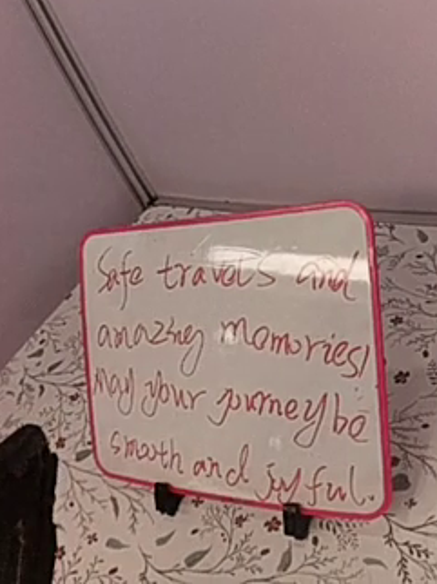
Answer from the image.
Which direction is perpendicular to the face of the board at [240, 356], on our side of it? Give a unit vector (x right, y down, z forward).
[-0.59, 0.05, -0.81]

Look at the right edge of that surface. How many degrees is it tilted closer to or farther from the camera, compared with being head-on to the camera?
34 degrees closer

